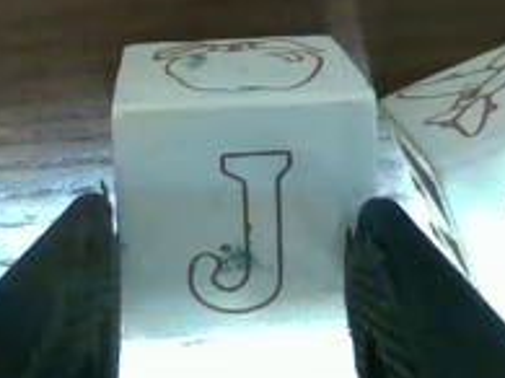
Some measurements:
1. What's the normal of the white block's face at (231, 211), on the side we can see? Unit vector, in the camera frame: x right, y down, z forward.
(0.08, 0.26, -0.96)
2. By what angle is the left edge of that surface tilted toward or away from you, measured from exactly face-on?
4° toward.
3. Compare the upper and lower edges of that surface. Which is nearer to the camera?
Upper.
